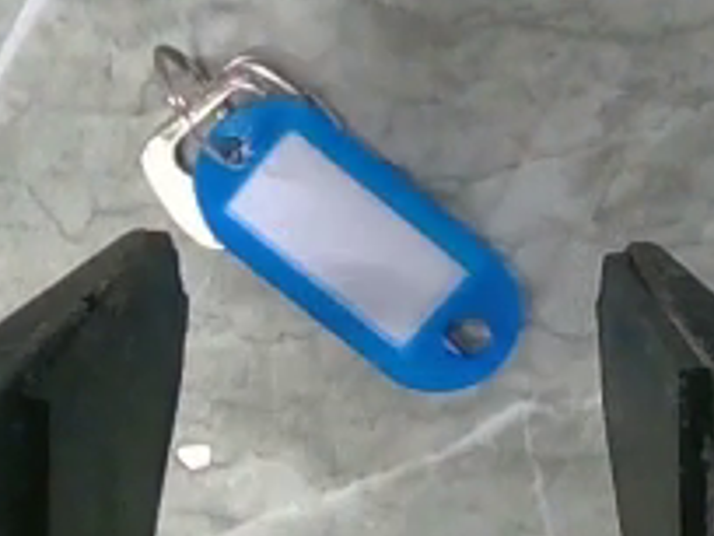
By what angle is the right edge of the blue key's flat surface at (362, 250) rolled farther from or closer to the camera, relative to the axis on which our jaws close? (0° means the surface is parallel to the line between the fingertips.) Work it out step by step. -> Normal (right, down, forward): [-0.03, 0.27, -0.96]
Line between the fingertips: [1.00, 0.01, -0.06]
Result: 2° farther.
